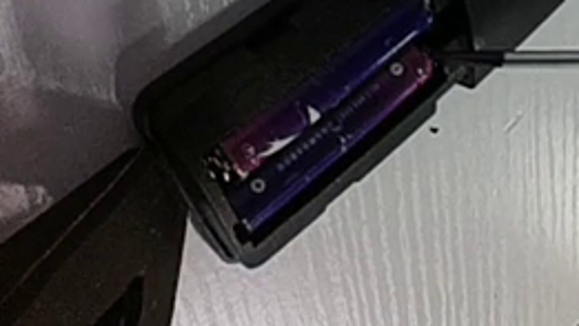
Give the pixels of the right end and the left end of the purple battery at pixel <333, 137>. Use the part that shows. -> <429, 56> and <236, 217>
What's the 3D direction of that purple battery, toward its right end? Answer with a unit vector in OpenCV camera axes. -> (0.75, -0.63, 0.23)
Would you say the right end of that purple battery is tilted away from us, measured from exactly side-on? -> Yes.
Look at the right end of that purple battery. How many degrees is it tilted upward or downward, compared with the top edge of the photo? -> 40 deg upward.
